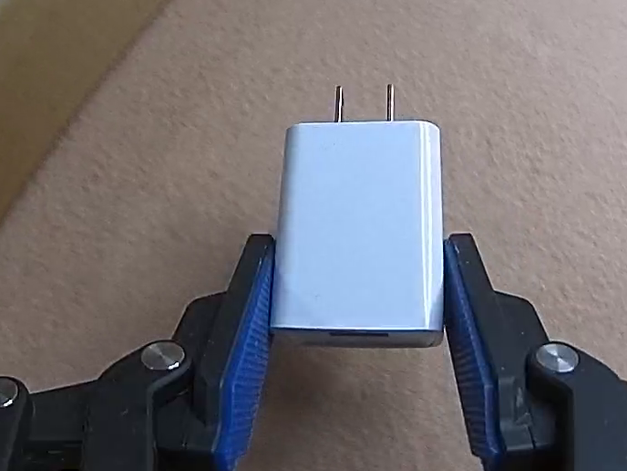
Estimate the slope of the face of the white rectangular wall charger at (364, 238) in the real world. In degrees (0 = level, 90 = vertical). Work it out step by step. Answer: Normal (right, down, forward): [-0.18, -0.24, -0.96]
Up: [-0.09, -0.34, -0.94]
Result: 8°
